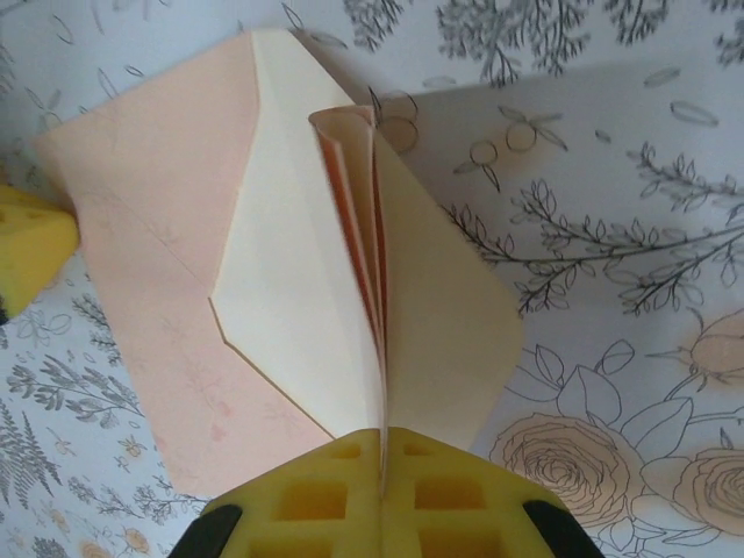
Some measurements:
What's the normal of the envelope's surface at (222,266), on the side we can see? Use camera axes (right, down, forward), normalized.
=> [-0.41, 0.32, -0.86]
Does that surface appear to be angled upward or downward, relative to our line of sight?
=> Down.
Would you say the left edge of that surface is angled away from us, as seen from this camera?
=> Yes.
